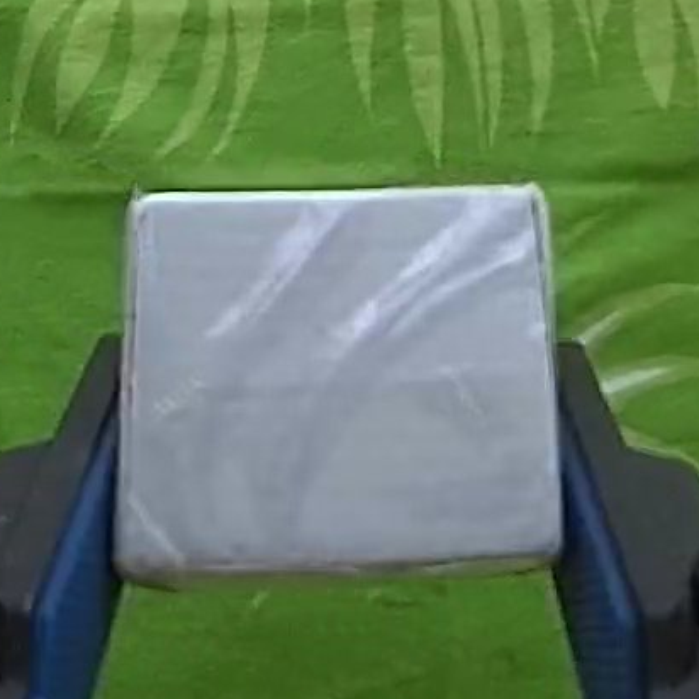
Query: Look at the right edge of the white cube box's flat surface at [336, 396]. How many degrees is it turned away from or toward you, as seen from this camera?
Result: 1° toward
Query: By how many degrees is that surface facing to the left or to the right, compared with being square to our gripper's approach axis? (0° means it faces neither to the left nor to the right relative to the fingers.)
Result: 1° left
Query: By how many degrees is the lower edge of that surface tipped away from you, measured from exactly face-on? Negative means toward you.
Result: -13
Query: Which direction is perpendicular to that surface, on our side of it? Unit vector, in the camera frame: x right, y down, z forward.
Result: (-0.01, -0.26, -0.96)
